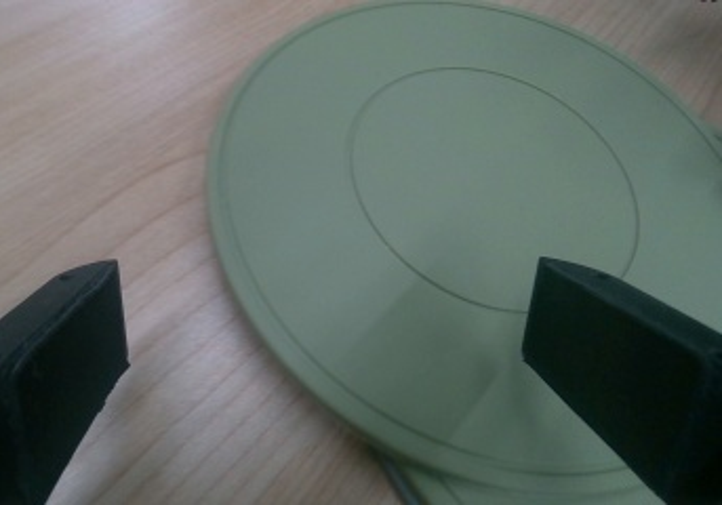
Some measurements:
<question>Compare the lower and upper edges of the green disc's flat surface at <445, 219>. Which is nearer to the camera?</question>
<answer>Lower</answer>
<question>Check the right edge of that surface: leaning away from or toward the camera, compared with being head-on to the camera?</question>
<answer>Away</answer>
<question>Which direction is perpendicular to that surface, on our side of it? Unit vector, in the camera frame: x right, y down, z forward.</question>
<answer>x=0.25, y=-0.42, z=-0.87</answer>
